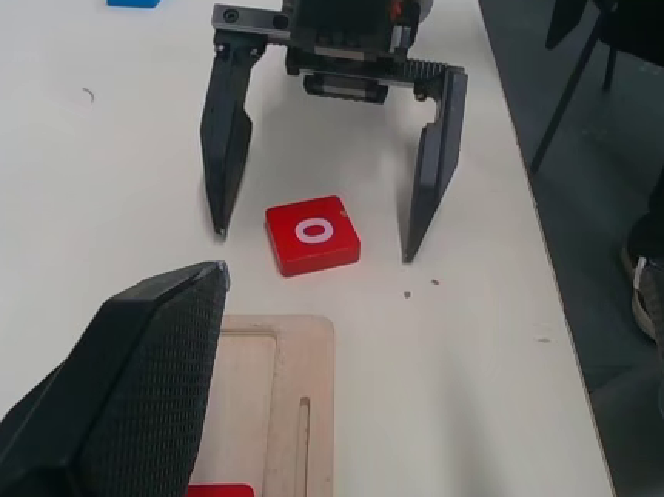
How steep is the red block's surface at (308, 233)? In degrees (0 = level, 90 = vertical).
2 degrees

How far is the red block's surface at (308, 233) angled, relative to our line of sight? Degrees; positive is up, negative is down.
45

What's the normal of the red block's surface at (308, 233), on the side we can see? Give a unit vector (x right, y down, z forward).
x=-0.01, y=-0.69, z=-0.72

